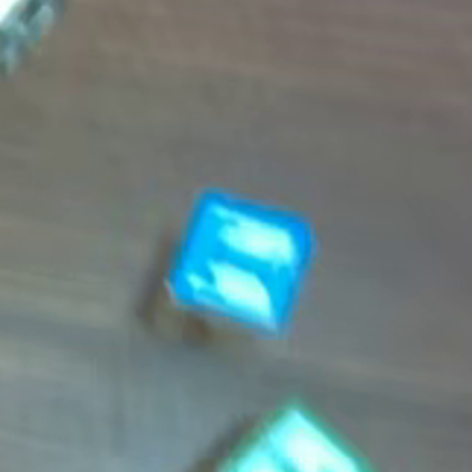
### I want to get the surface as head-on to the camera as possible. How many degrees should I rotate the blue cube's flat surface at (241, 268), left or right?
turn it 13 deg left

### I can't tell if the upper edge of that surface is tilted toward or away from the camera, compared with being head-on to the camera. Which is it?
away

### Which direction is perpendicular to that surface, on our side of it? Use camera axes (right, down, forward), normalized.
x=0.21, y=-0.33, z=-0.92

